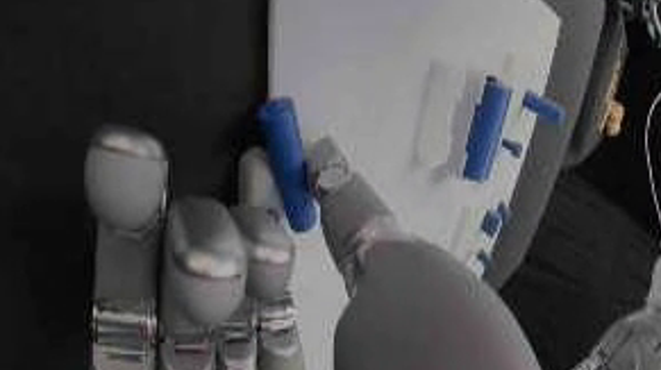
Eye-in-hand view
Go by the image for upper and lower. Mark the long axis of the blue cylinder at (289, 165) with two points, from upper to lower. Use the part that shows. (272, 99) and (305, 231)
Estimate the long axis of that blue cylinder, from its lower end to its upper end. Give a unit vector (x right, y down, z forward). [-0.19, -0.81, -0.55]
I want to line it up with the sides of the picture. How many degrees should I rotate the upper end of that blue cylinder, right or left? turn it right by 14 degrees
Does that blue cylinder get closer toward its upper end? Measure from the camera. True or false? true
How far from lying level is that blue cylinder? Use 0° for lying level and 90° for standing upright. 4 degrees
